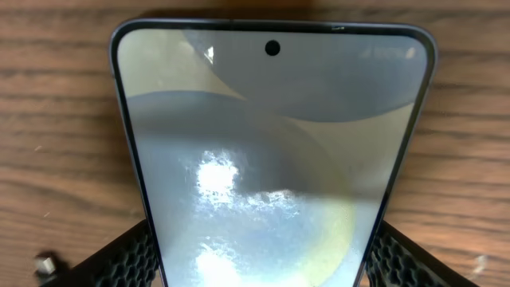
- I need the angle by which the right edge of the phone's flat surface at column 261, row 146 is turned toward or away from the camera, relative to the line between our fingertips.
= 2° toward
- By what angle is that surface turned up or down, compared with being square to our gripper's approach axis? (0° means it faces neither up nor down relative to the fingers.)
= 1° down
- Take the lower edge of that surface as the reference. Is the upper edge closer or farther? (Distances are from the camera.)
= closer
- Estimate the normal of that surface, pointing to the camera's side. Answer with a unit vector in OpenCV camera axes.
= x=-0.04, y=0.45, z=-0.89
